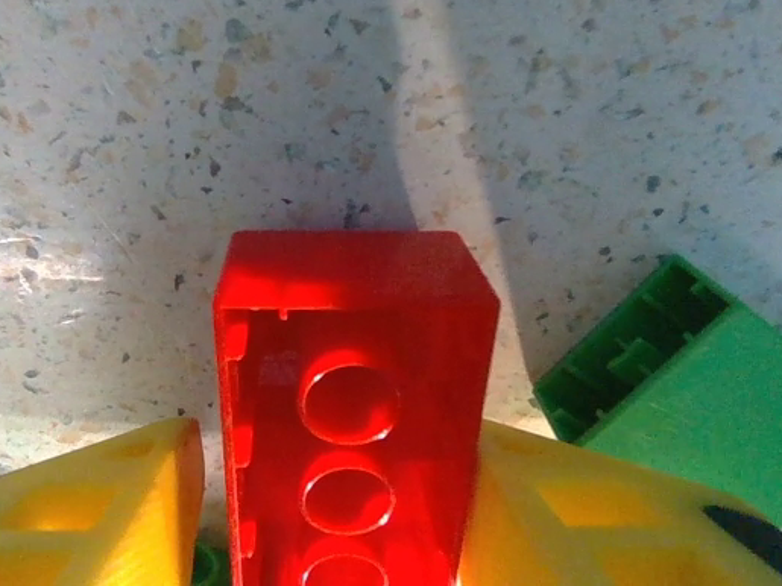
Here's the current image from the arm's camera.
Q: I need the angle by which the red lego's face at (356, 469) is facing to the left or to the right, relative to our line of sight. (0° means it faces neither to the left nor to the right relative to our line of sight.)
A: 5° to the right
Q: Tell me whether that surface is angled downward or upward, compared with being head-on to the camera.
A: Downward
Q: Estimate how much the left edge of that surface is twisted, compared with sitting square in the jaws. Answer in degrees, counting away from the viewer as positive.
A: -1
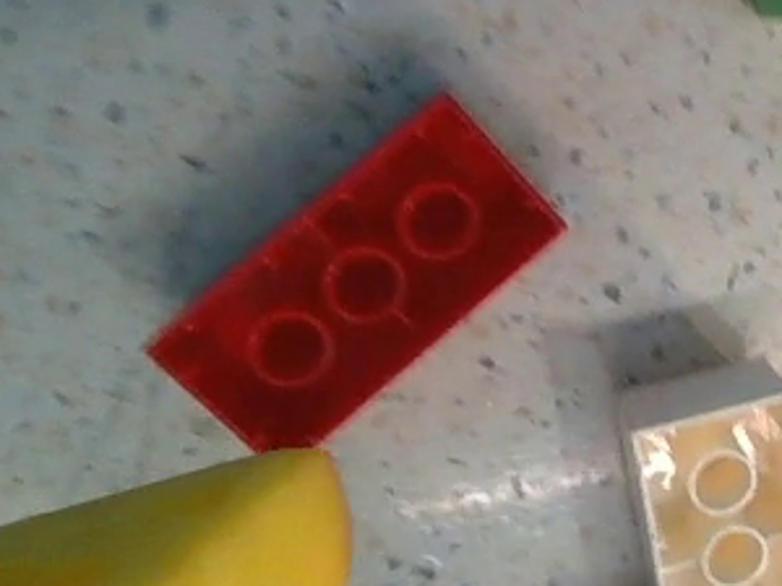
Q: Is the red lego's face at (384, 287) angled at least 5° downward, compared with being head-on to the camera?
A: Yes
